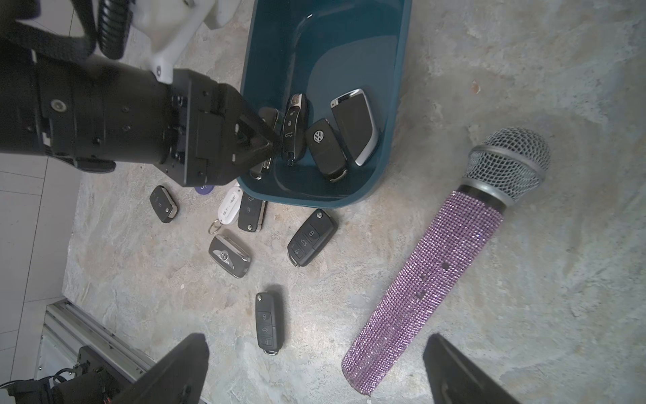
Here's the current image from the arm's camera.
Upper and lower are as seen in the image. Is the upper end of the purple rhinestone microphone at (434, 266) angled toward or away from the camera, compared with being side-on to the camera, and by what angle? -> Toward the camera by 10 degrees.
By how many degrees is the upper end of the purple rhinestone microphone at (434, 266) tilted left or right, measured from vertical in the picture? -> Right by 35 degrees.
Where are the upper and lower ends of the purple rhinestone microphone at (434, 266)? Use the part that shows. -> (530, 130) and (350, 386)
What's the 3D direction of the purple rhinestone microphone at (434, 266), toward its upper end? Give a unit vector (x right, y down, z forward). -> (0.50, -0.85, -0.16)
